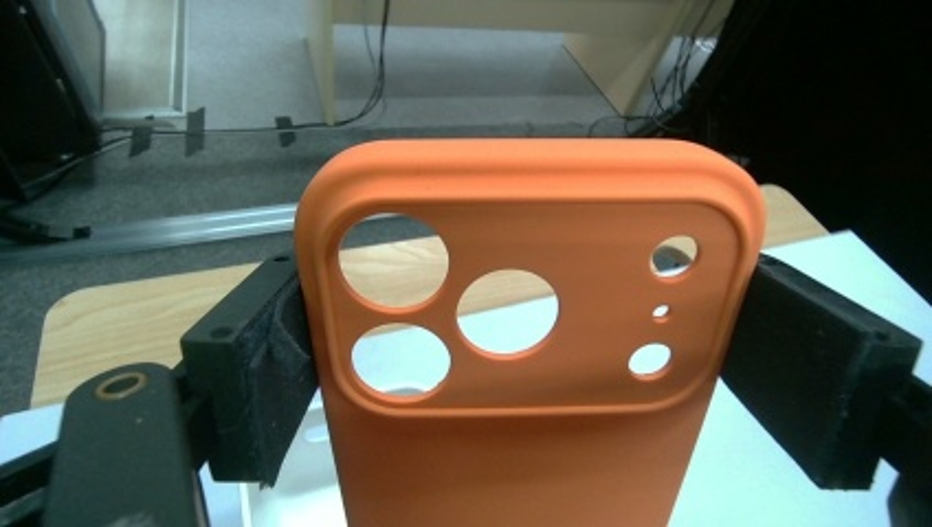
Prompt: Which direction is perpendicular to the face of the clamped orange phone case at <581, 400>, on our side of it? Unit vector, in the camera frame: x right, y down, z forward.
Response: [0.03, 0.45, -0.89]

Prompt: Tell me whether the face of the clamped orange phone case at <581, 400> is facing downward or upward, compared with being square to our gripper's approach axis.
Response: downward

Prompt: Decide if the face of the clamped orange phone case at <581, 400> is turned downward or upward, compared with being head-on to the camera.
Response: downward

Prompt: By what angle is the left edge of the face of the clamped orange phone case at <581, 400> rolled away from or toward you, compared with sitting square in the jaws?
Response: 1° toward me

